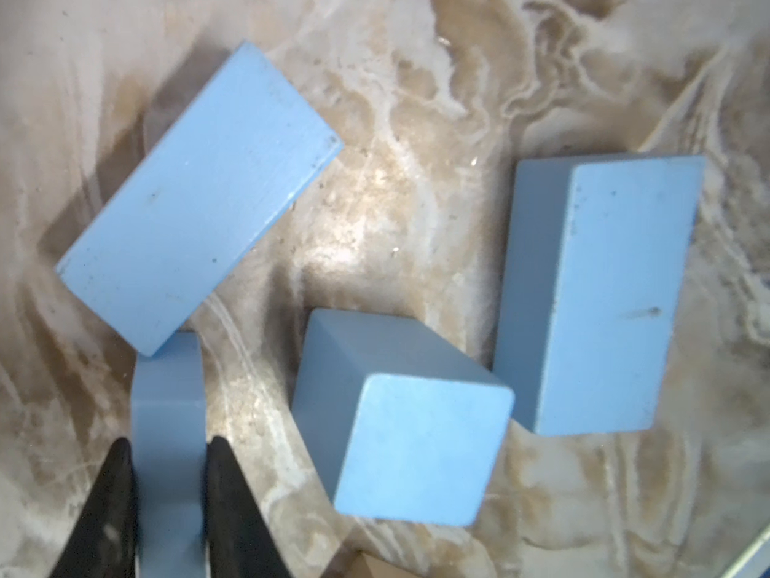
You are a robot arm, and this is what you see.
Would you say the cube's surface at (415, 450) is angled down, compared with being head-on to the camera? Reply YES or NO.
YES
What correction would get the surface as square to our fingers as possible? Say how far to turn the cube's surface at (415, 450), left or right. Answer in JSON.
{"turn": "left", "degrees": 1}
